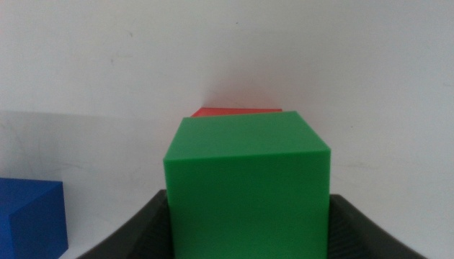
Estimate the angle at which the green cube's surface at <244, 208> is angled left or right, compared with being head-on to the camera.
Right by 5°

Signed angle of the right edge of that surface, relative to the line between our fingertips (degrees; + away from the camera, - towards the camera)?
2

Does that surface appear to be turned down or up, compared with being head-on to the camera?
Down

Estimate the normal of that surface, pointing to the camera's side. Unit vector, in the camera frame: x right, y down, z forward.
(0.02, 0.23, -0.97)

